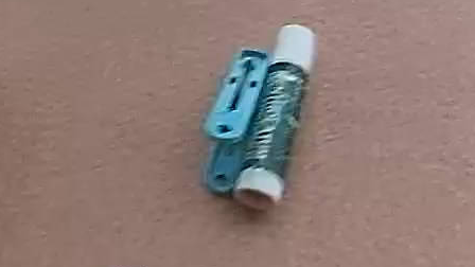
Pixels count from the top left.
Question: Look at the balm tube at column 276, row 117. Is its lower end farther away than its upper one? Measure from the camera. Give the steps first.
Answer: Ends: lower column 250, row 208; upper column 297, row 24
Axis, upper to lower (right, down, forward): x=-0.25, y=0.83, z=-0.49
Result: No

